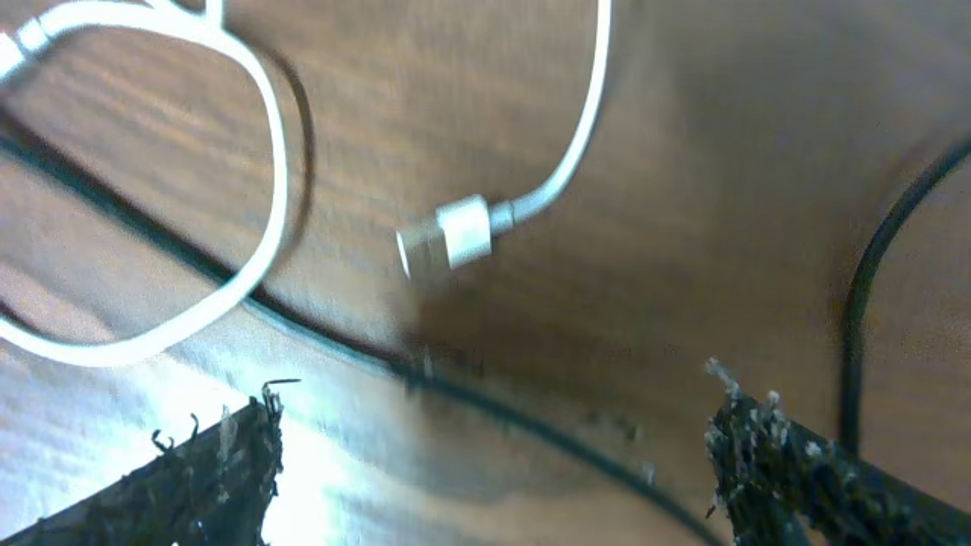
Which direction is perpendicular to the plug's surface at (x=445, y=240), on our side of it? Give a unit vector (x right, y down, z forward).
[0.04, -0.05, -1.00]
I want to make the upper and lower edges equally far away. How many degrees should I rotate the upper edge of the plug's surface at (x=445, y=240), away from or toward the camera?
Turn it toward the camera by 7°.
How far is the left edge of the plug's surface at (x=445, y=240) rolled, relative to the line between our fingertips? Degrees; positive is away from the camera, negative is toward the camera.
-2
